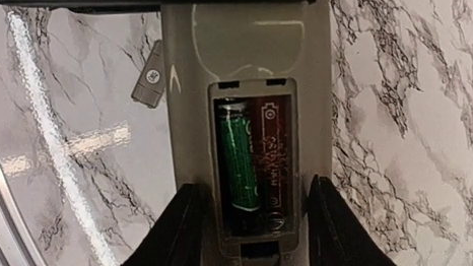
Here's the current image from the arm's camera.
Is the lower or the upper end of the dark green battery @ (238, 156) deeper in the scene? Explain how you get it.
Ends: upper (231, 99); lower (246, 212)
Axis, lower to upper (right, down, forward): [-0.11, -0.96, -0.26]
Result: the lower end
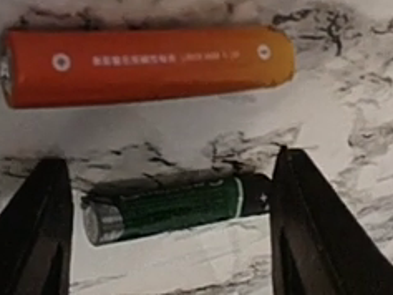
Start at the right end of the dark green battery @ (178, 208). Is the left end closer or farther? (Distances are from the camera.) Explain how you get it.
Ends: left (83, 221); right (271, 189)
Axis, right to left (right, down, forward): [-0.85, 0.11, -0.51]
Result: closer
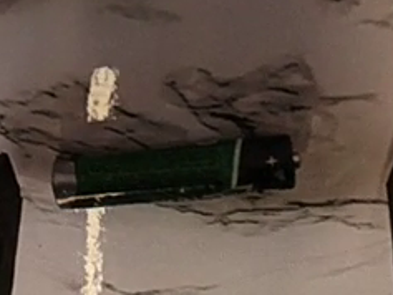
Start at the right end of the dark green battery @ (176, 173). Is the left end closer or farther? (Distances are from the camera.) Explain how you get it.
Ends: left (53, 184); right (298, 155)
Axis, right to left (right, down, forward): [-0.96, 0.14, 0.25]
Result: farther
